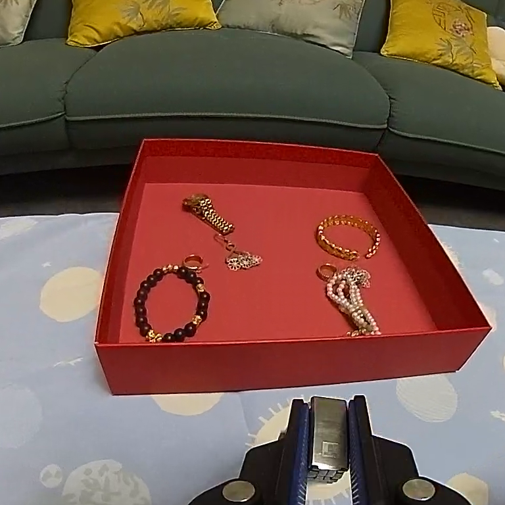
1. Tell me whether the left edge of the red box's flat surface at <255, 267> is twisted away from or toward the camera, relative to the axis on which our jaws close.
toward
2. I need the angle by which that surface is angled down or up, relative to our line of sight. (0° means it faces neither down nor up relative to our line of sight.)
48° up
